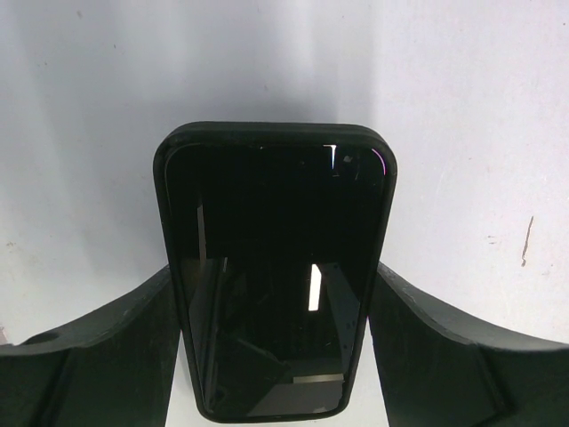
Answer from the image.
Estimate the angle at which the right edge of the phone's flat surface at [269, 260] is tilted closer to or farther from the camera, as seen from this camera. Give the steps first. Normal (right, down, forward): [0.07, 0.45, -0.89]
Result: 2° farther from the camera
